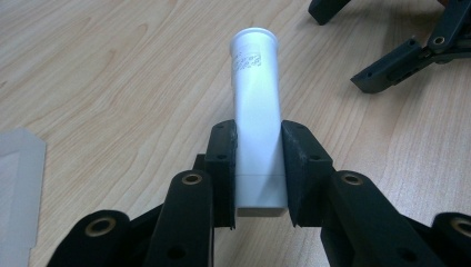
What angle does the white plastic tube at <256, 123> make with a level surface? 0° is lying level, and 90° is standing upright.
9°
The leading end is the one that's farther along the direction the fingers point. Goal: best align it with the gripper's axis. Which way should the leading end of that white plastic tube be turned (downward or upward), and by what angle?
Turn it 51° down
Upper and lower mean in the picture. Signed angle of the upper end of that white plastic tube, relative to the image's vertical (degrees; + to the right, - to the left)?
-3
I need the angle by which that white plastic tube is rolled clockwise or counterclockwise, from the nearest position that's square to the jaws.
2° CCW
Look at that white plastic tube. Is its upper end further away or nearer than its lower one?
Further away
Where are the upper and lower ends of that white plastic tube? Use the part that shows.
<251, 28> and <262, 216>
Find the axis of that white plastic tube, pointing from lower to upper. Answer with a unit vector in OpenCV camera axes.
x=-0.02, y=-0.93, z=0.37
